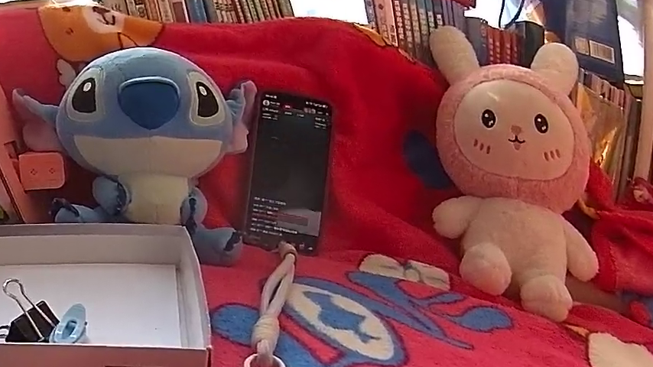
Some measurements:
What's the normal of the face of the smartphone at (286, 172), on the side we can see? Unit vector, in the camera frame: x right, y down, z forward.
(0.16, -0.16, -0.97)
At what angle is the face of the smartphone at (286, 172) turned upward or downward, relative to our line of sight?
Upward by 10 degrees.
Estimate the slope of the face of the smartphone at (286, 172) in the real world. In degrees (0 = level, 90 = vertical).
72 degrees.
